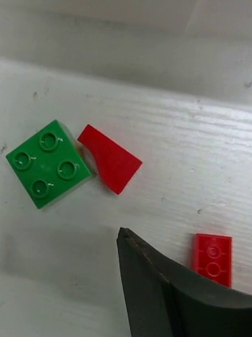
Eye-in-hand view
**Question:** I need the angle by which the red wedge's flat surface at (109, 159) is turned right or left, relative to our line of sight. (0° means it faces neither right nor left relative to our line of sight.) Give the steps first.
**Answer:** Normal (right, down, forward): x=-0.08, y=-0.04, z=-1.00
Result: 7 degrees left

